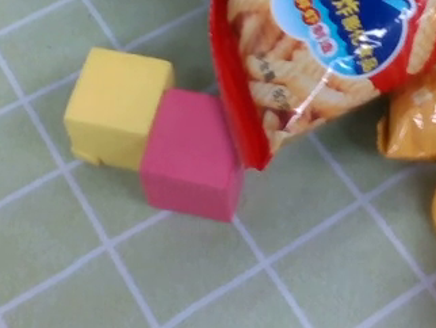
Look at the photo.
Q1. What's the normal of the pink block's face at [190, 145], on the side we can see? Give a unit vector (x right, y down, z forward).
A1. (-0.07, -0.41, -0.91)

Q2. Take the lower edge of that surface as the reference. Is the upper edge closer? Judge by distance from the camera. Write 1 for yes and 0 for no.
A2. 0

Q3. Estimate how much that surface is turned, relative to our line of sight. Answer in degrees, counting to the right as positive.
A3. -6

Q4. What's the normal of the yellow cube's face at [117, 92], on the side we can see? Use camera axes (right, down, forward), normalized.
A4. (-0.06, -0.42, -0.90)

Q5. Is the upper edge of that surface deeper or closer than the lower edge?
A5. deeper

